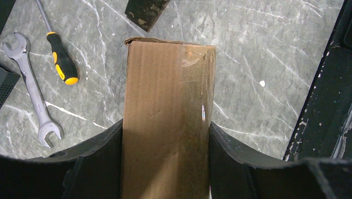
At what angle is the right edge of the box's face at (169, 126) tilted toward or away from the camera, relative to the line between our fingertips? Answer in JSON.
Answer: {"direction": "away", "degrees": 2}
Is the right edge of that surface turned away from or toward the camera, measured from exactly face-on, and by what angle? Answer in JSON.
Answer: {"direction": "none", "degrees": 0}
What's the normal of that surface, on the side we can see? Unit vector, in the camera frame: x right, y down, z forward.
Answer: (0.04, -0.10, -0.99)
